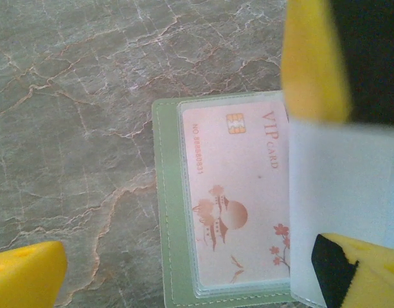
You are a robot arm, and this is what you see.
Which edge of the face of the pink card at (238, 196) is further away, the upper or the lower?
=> upper
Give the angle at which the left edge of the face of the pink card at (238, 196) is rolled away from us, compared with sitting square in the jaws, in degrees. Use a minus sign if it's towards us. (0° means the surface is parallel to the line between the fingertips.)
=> 2
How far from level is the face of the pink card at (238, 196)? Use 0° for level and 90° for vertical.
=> 2 degrees
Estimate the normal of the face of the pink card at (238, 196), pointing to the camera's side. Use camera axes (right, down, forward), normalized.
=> [-0.02, -0.32, -0.95]
